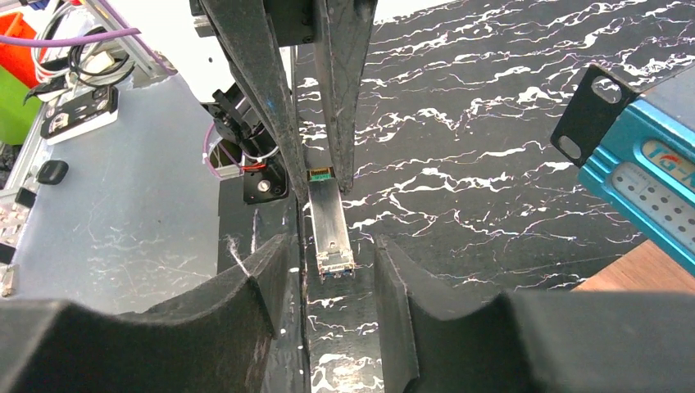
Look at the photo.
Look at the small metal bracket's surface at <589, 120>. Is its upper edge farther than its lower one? No
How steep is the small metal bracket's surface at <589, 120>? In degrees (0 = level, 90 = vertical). 82°
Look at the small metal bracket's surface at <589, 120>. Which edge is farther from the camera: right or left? Left
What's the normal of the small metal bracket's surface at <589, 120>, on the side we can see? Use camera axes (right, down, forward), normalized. (-0.91, 0.39, -0.14)
